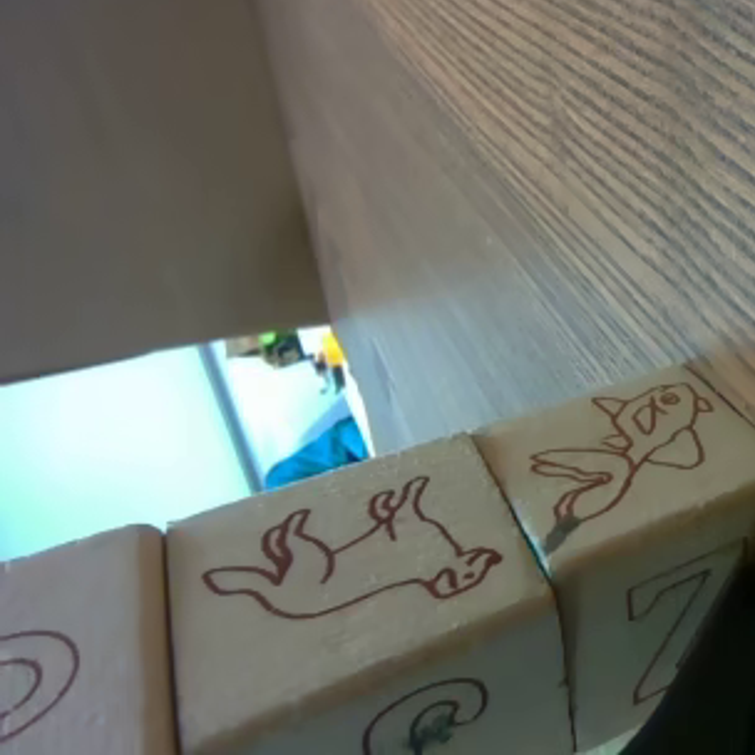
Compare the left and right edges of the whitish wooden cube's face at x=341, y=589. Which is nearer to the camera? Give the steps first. Normal (right, down, forward): (-0.17, -0.77, -0.62)
Result: Right
